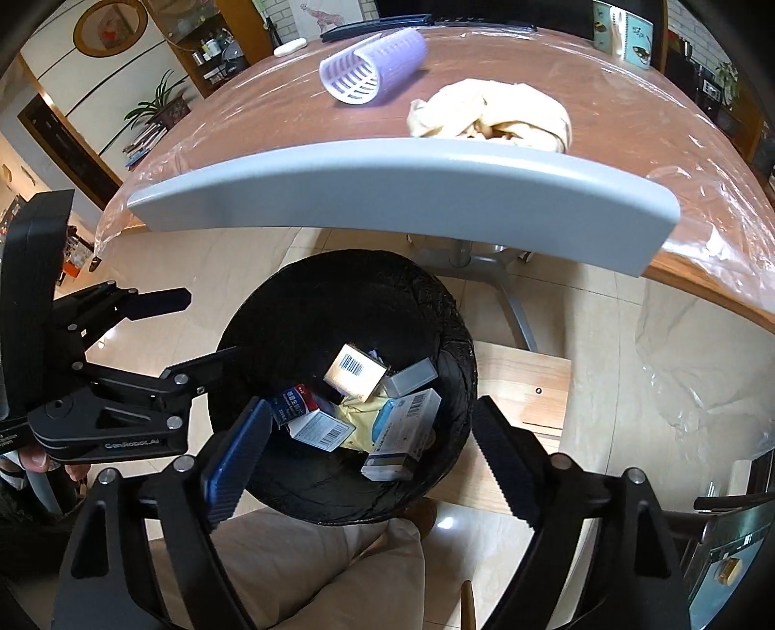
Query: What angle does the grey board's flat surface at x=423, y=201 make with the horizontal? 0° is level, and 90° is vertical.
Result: 89 degrees
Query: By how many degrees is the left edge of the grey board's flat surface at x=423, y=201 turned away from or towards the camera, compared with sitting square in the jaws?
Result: 18 degrees away
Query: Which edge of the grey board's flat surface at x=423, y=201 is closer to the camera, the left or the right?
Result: right
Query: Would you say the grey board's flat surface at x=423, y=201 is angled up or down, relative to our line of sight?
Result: down
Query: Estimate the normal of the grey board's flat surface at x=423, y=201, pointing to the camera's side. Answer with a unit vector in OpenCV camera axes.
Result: x=-0.29, y=0.88, z=-0.38
